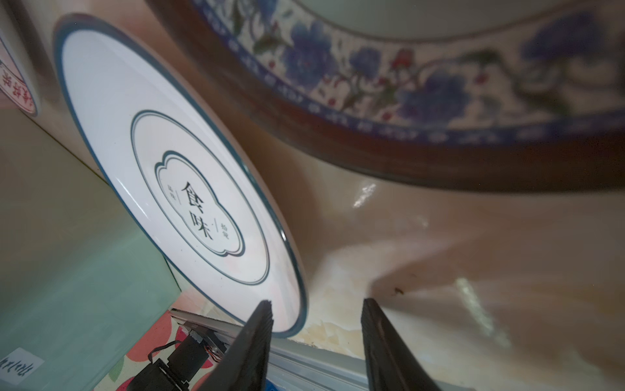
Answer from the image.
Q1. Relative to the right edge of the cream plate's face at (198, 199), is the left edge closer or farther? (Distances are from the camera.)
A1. farther

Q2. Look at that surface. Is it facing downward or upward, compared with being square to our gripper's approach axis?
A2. down

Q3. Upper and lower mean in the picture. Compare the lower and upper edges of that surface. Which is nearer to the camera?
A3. upper

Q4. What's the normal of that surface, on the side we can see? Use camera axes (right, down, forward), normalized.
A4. x=-0.51, y=0.54, z=-0.67

